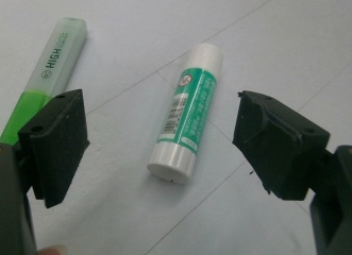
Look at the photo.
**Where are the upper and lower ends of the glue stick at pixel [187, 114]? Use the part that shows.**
[210, 44] and [166, 180]

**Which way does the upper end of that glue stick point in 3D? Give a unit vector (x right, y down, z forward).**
(0.28, -0.83, 0.48)

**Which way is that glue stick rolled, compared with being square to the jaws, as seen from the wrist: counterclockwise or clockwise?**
CW.

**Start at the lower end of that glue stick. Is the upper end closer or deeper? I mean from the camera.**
Deeper.

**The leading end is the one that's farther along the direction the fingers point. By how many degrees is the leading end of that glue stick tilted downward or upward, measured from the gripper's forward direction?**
45 degrees up.

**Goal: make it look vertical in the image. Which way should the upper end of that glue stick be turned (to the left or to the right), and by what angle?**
Turn it 18 degrees left.

